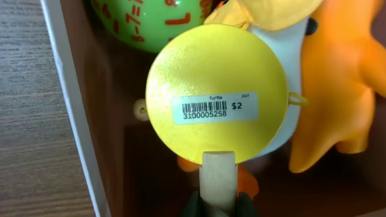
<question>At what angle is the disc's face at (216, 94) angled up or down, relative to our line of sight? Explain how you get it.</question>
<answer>Normal (right, down, forward): x=-0.06, y=0.11, z=-0.99
Result: 3 deg down</answer>
